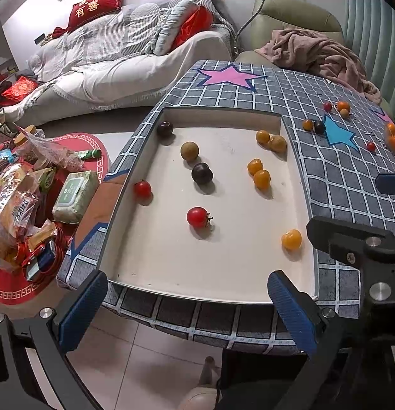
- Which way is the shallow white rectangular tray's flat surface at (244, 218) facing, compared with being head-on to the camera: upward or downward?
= Up.
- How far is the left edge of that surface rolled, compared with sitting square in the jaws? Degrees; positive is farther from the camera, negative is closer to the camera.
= 7
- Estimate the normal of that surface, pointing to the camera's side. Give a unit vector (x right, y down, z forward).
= [-0.06, -0.54, -0.84]
